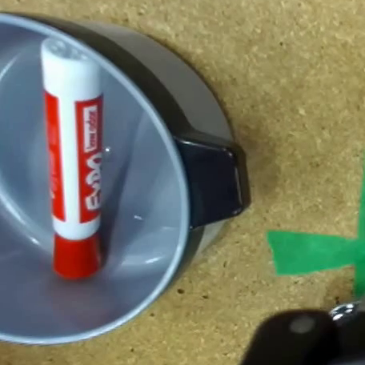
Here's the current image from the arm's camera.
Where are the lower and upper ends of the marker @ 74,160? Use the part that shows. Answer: 78,278 and 70,39
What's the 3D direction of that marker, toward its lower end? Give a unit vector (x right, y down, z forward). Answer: (-0.06, 0.75, 0.66)
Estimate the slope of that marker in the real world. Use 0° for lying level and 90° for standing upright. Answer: 19°.
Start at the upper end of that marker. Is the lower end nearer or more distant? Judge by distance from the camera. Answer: More distant.
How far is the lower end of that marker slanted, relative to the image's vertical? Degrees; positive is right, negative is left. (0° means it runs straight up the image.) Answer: 2
